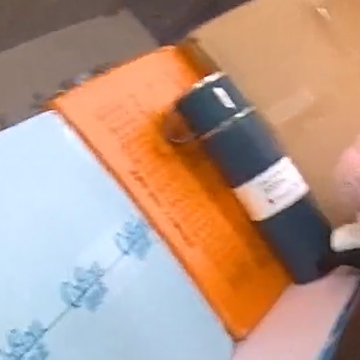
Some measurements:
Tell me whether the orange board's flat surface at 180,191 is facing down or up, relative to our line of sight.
up
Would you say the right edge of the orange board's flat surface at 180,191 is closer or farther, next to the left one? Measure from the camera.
farther
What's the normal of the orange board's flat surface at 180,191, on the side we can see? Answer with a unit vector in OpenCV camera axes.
(0.59, -0.43, -0.68)
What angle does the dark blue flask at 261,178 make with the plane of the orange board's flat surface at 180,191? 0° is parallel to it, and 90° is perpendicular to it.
1 degree
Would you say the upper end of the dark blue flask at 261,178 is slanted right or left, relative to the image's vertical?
left
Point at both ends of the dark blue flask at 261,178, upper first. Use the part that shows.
194,85 and 324,276
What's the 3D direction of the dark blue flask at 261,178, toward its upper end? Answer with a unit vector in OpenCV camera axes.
(-0.57, -0.82, -0.01)
